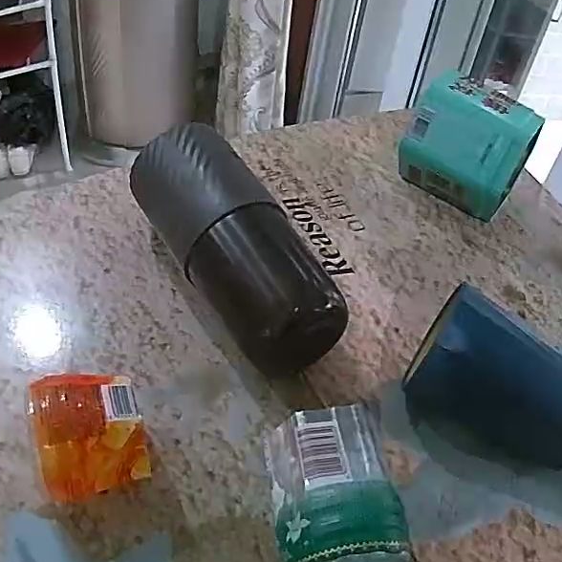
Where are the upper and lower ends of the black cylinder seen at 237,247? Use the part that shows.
158,136 and 316,360
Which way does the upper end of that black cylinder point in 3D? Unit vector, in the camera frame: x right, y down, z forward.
(-0.52, -0.73, 0.43)
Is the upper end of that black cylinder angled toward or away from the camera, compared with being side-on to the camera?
Away.
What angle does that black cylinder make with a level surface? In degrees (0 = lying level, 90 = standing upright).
7°.
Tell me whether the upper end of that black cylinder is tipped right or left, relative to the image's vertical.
Left.
